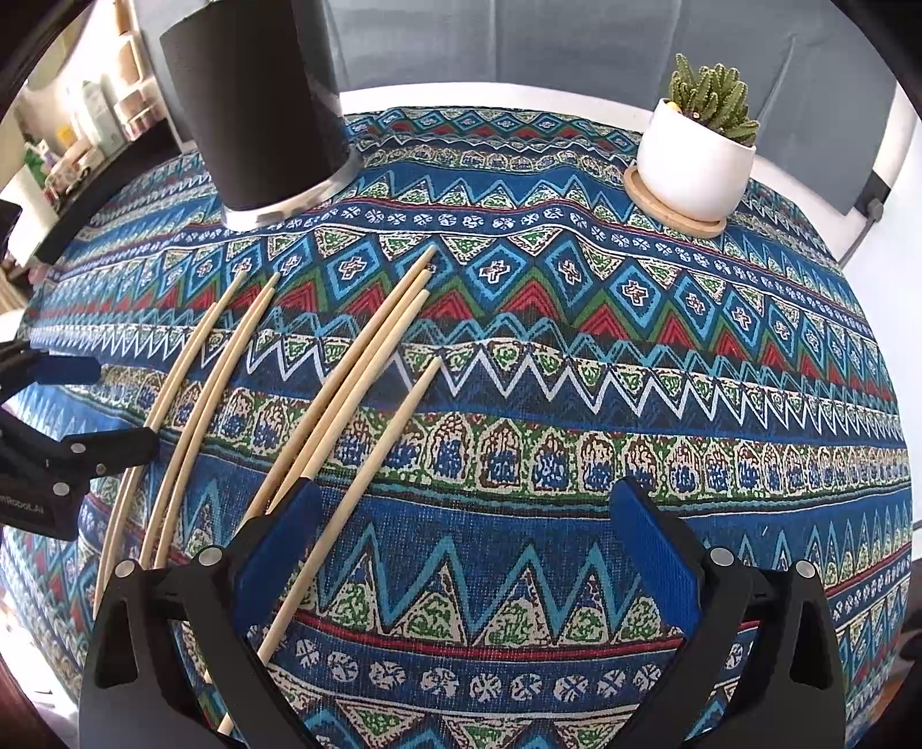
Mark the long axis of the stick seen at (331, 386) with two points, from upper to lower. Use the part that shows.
(434, 247) and (244, 533)

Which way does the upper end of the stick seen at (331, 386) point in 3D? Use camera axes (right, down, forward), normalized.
(0.45, -0.80, 0.41)

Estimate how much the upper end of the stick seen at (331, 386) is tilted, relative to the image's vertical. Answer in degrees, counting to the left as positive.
-34

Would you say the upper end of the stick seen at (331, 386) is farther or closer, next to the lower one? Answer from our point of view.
farther

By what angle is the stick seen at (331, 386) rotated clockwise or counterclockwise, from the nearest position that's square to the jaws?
33° CW

